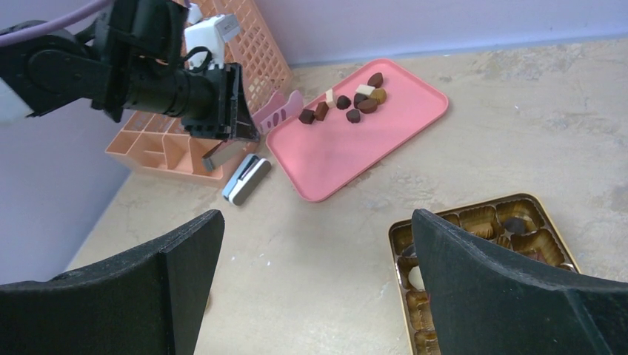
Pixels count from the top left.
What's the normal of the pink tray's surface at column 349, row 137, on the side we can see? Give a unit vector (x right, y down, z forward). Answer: x=-0.37, y=-0.53, z=-0.77
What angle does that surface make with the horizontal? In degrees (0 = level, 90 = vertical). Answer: 0°
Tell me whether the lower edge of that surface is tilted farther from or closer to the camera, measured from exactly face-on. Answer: closer
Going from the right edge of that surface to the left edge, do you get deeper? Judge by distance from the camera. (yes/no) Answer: yes
